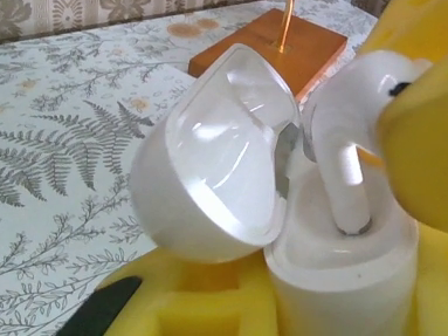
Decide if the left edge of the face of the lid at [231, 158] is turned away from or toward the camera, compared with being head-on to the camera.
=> toward the camera
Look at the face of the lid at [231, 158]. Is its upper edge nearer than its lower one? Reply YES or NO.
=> NO
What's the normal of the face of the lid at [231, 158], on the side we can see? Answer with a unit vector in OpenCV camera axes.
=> x=0.67, y=-0.57, z=-0.47
